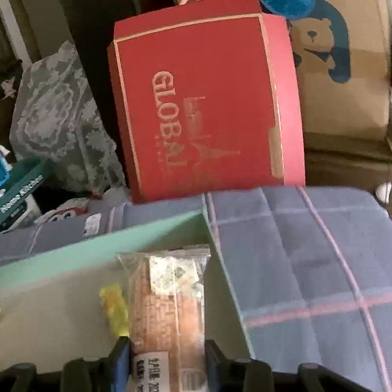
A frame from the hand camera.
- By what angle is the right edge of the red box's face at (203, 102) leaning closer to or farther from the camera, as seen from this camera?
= 11 deg closer to the camera
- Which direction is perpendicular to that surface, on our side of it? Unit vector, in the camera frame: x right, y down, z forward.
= x=-0.22, y=0.27, z=-0.94
